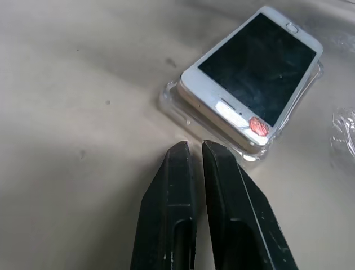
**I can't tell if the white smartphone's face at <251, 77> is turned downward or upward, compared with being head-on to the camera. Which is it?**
Up

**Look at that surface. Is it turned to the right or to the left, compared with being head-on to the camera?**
Right

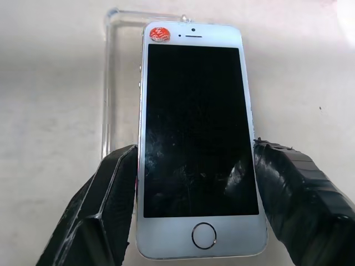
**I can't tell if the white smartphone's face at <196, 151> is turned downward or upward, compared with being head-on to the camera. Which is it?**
Up

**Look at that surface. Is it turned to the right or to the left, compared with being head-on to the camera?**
Right

